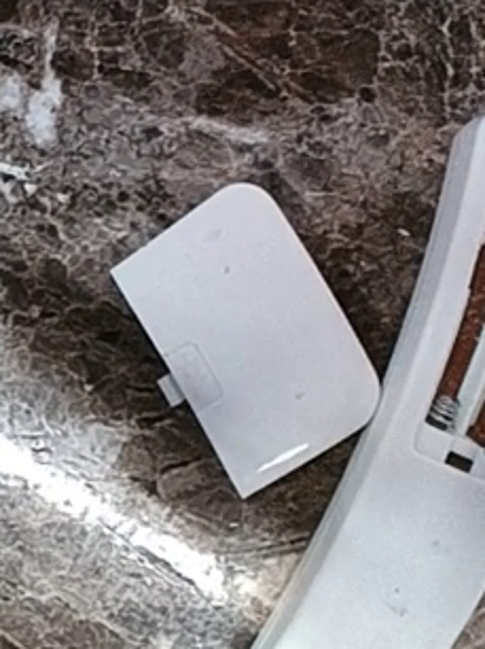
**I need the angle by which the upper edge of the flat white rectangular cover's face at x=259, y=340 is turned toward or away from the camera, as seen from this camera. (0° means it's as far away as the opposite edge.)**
Toward by 6°

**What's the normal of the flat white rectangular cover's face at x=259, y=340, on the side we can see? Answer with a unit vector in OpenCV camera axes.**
[0.02, 0.08, -1.00]

